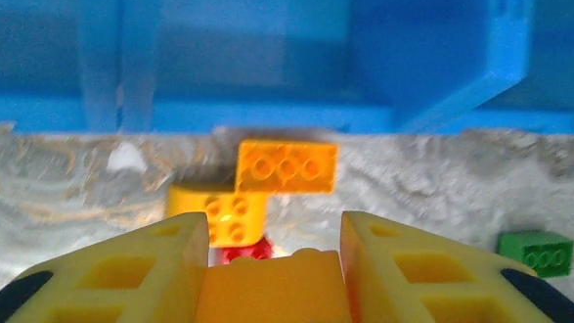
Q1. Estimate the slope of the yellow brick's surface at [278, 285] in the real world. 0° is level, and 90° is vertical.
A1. 83 degrees

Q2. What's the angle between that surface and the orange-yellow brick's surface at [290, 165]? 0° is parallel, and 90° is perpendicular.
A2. 83 degrees

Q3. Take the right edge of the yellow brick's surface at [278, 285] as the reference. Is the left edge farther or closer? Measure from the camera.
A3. farther

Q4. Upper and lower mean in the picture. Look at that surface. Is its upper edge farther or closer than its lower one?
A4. farther

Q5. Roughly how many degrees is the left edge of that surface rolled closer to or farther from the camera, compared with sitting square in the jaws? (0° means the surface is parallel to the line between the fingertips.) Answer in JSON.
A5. {"direction": "farther", "degrees": 20}

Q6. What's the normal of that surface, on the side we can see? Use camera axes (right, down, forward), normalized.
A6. x=-0.33, y=-0.79, z=-0.52

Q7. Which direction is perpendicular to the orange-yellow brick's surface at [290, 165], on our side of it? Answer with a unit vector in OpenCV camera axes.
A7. x=0.36, y=0.28, z=-0.89

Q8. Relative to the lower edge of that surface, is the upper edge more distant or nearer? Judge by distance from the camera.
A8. nearer

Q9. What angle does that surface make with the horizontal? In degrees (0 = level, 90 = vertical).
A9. 1 degree

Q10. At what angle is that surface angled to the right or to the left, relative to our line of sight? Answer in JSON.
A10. {"direction": "right", "degrees": 23}

